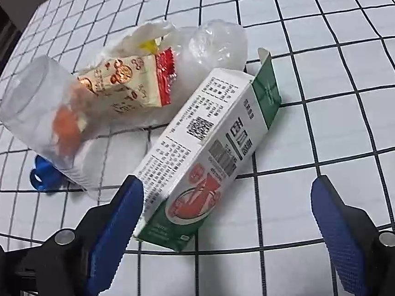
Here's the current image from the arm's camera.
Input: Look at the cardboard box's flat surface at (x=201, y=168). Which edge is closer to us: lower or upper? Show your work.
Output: Normal (right, down, forward): [0.69, 0.41, -0.60]
Result: the upper edge
